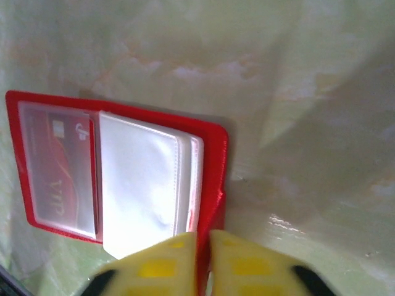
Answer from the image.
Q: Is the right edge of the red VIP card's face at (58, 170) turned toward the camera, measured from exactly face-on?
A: yes
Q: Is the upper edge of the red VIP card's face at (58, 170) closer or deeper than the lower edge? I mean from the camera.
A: closer
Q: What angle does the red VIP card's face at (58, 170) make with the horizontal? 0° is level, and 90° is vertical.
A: 15 degrees
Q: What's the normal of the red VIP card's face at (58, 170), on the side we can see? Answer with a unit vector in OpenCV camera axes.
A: x=-0.29, y=0.27, z=-0.92
